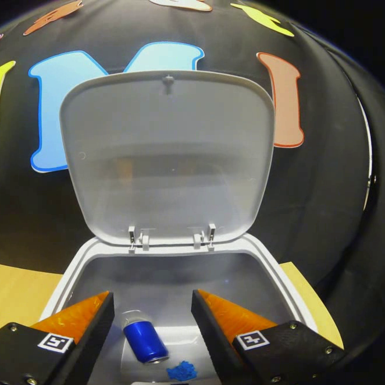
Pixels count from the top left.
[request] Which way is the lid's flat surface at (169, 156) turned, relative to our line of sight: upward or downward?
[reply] downward
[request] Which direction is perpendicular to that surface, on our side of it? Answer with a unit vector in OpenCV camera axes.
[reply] (0.14, 0.44, -0.88)
